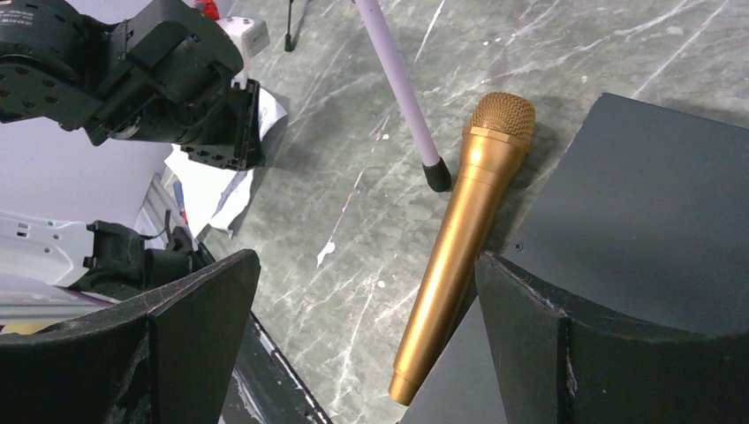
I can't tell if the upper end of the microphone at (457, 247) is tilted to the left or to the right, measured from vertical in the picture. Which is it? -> To the right
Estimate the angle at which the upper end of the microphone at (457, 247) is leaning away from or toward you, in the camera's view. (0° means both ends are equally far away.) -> Toward me by 10 degrees
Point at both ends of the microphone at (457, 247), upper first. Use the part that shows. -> (514, 94) and (399, 403)
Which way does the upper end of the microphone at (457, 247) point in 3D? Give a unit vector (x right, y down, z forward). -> (0.32, -0.94, -0.13)
